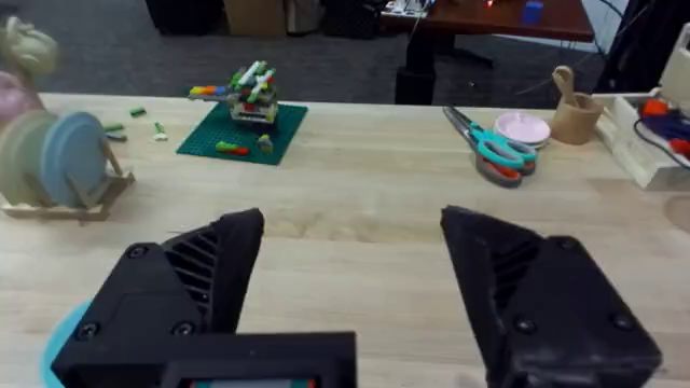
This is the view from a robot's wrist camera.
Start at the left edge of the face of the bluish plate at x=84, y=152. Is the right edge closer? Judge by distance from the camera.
No
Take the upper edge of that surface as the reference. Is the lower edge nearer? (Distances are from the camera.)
No
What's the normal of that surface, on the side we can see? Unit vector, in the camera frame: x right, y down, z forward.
[0.99, 0.13, -0.01]
